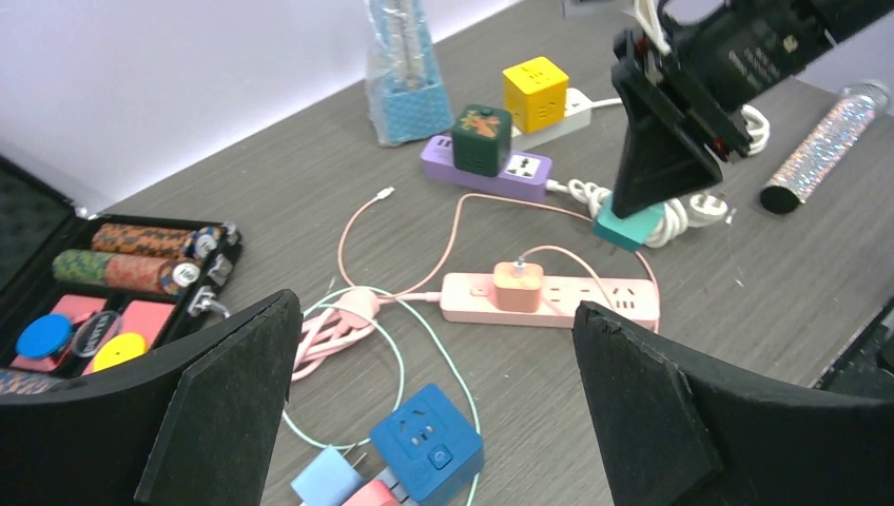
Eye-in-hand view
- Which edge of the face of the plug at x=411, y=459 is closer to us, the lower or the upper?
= the lower edge
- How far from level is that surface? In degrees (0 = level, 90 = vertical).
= 2°
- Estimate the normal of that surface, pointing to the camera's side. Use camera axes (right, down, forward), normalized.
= (-0.08, -0.62, -0.78)
